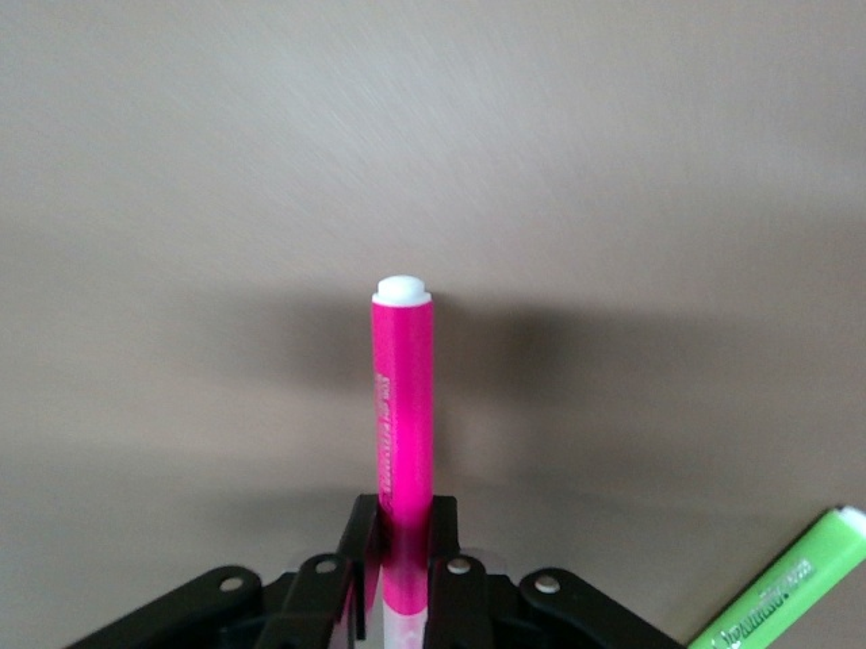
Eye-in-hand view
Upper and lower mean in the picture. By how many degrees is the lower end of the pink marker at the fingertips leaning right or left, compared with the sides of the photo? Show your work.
Ends: lower <407, 648>; upper <401, 276>
Result: 1° right
